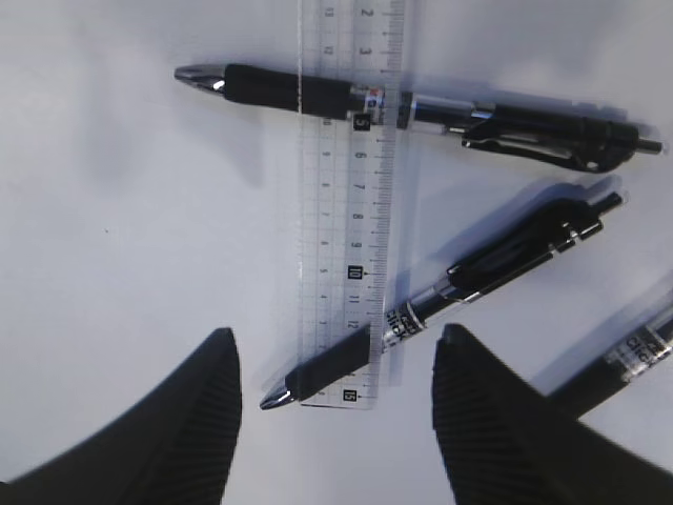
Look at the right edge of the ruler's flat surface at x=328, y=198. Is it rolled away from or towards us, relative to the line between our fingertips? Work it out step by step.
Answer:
Normal (right, down, forward): x=-0.14, y=0.38, z=-0.92
Line between the fingertips: x=1.00, y=-0.01, z=0.02
Result: Towards
